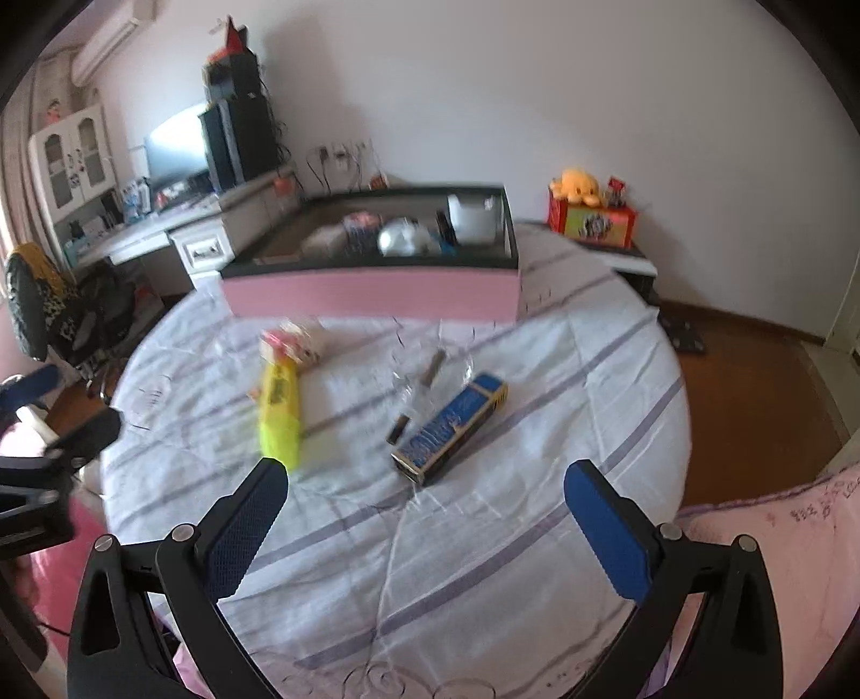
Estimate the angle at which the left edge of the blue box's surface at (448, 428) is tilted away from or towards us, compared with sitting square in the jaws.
Away by 5°.
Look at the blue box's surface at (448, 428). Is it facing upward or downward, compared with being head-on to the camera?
Up.
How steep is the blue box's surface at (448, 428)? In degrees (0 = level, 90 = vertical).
3°.
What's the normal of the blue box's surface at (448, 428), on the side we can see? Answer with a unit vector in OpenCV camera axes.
x=-0.06, y=-0.72, z=-0.69
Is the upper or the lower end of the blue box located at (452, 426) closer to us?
Lower.
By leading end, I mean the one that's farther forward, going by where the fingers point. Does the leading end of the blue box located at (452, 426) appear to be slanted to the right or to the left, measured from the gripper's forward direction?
Right.
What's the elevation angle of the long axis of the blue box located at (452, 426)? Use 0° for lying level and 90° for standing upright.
2°.
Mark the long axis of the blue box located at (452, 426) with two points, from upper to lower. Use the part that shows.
(499, 377) and (404, 475)
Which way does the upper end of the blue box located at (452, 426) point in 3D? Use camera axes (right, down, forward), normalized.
x=0.66, y=-0.54, z=0.51
